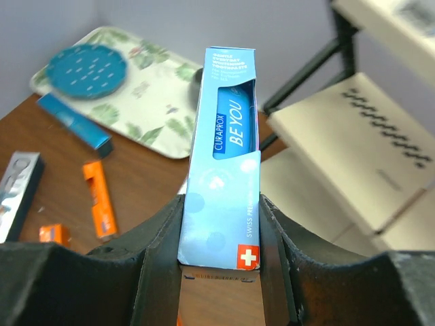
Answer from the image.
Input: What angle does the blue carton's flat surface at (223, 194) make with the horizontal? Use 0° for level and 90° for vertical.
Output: 9°
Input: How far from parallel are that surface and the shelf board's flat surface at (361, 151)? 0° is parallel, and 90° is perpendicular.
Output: 9°
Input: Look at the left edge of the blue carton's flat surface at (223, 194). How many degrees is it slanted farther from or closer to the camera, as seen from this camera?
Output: closer by 2°
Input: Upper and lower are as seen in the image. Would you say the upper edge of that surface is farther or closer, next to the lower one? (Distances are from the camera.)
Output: farther
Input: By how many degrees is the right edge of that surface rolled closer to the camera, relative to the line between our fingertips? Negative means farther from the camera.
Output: -2
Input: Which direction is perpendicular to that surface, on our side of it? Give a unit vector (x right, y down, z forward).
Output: x=0.02, y=-0.56, z=-0.83
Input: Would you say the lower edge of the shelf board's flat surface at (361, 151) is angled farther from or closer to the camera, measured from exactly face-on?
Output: closer
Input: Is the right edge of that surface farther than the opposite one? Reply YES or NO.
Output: YES
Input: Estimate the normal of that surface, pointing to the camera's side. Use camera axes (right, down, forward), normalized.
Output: x=0.16, y=-0.51, z=-0.85
